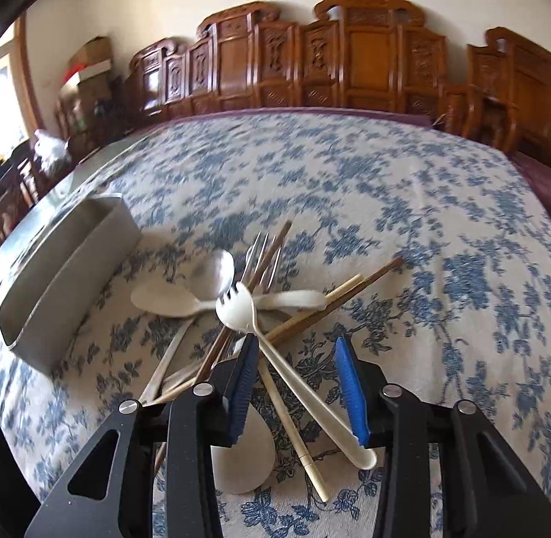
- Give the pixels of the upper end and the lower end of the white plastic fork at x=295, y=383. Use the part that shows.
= x=225, y=291 and x=372, y=467
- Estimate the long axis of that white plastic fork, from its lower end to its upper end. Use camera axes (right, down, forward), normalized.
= (-0.60, -0.68, 0.43)
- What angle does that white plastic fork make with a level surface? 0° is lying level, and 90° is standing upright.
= 13 degrees
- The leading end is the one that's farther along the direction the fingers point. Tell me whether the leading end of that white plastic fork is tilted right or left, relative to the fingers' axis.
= left
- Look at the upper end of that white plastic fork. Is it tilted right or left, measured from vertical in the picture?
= left
